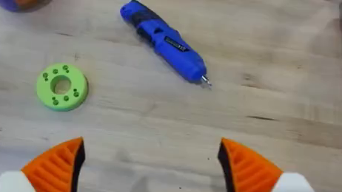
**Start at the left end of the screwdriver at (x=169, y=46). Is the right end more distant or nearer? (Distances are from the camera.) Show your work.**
Ends: right (x=210, y=86); left (x=125, y=2)
Axis, left to right (right, down, forward): [0.68, 0.70, -0.22]
Result: Nearer

